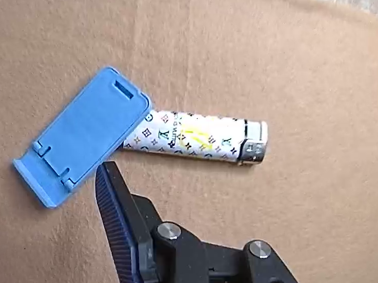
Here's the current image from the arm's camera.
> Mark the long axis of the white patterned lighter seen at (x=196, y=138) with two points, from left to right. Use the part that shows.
(x=124, y=128) and (x=267, y=147)
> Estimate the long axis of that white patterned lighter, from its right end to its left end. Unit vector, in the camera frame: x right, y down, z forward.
[-0.97, -0.14, -0.17]
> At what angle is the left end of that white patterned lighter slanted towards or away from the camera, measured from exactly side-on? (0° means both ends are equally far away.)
12 degrees towards the camera
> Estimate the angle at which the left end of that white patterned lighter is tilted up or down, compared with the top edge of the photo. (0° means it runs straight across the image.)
8 degrees up
